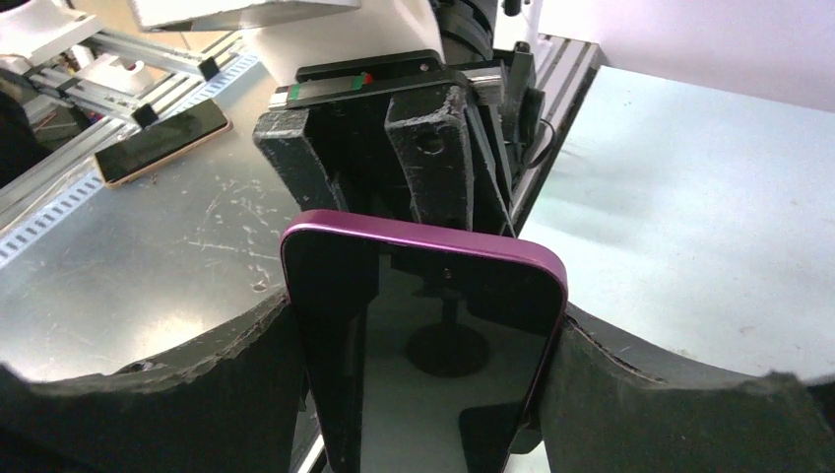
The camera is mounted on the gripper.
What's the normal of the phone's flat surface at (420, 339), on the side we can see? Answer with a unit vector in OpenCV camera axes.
x=-0.17, y=0.53, z=-0.83
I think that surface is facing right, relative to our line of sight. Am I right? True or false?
False
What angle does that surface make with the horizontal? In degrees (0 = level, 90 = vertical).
68 degrees
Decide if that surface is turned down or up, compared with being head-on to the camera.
Down
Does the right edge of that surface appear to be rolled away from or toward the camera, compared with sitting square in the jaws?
Toward
